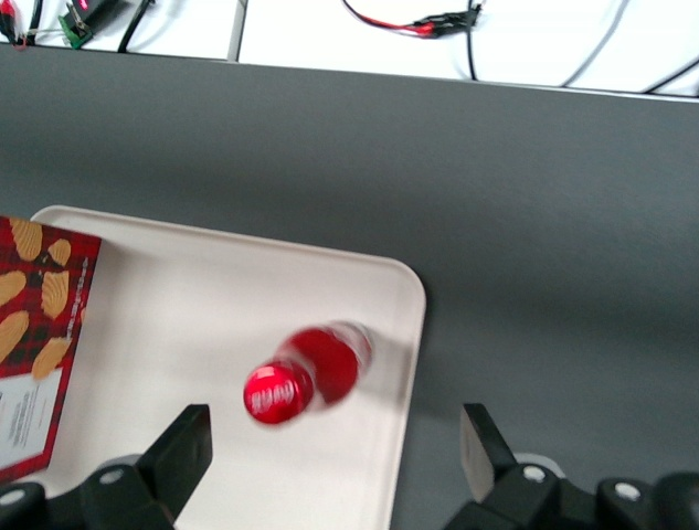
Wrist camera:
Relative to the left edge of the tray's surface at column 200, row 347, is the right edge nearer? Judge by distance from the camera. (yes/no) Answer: yes
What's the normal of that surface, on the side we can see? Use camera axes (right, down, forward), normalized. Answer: (-0.12, -0.10, -0.99)
